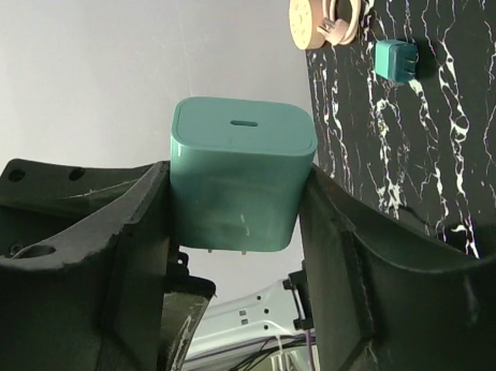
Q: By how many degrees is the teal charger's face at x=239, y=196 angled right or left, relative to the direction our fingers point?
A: 0°
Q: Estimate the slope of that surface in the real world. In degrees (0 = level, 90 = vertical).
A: 75°
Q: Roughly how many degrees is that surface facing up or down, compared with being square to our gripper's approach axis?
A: up by 17°
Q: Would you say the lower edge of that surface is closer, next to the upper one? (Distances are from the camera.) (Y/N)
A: N
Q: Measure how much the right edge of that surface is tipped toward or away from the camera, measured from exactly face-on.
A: 0°
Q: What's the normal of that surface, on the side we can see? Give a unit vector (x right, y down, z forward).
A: (0.01, 0.67, -0.74)
